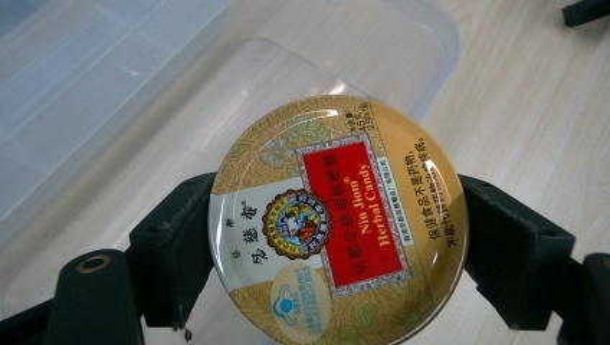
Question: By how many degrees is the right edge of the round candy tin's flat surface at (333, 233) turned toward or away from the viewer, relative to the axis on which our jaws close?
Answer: 1° away

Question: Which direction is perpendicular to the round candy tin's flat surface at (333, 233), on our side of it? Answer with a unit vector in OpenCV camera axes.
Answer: (0.02, -0.18, -0.98)

